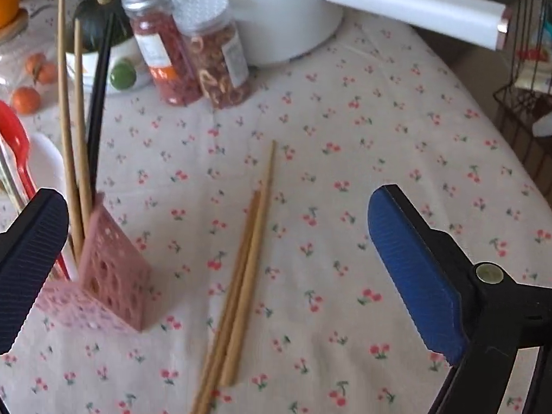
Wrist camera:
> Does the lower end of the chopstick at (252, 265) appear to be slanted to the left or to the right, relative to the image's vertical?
Left.
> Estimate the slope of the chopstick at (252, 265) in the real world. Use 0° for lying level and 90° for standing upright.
1 deg.
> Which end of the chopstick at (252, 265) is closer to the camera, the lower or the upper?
Lower.
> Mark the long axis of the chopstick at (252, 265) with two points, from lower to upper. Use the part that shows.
(226, 387) and (274, 140)
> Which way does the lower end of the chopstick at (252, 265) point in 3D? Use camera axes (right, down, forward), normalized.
[-0.12, 0.83, -0.54]
